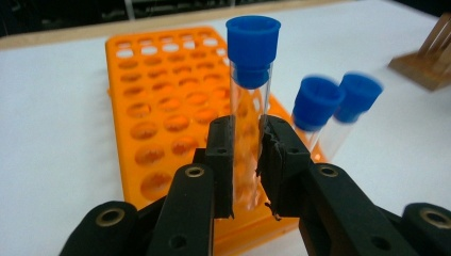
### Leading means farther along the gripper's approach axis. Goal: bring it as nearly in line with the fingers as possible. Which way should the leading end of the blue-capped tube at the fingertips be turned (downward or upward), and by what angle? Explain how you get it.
Ends: lower <243, 209>; upper <254, 16>
Axis, upper to lower (right, down, forward): x=0.01, y=0.83, z=0.56
Fingers: x=0.00, y=-0.30, z=0.95
Result: Turn it up by 73 degrees

